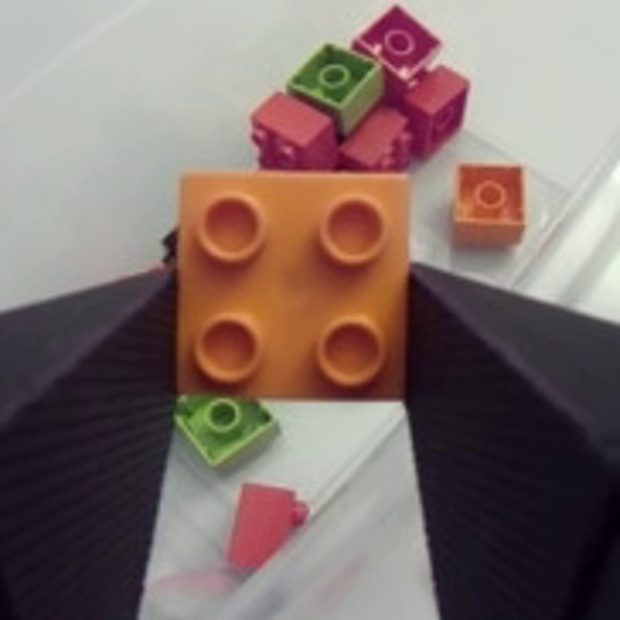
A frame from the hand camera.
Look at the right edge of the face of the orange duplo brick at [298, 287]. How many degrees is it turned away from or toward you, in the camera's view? 1° away from me.
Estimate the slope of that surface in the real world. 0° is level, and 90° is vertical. 31°.
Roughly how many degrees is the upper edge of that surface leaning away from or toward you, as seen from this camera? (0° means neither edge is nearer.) 4° toward me.
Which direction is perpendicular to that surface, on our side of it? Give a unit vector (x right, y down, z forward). [0.03, 0.11, -0.99]
